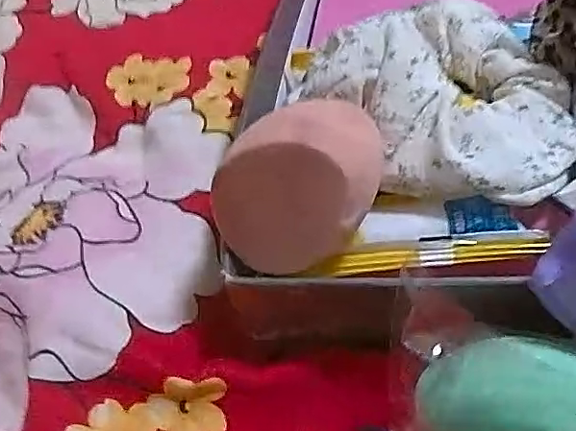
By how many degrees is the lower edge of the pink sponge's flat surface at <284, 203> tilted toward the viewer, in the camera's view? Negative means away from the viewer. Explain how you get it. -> Normal (right, down, forward): x=-0.18, y=0.43, z=-0.89
Result: -25
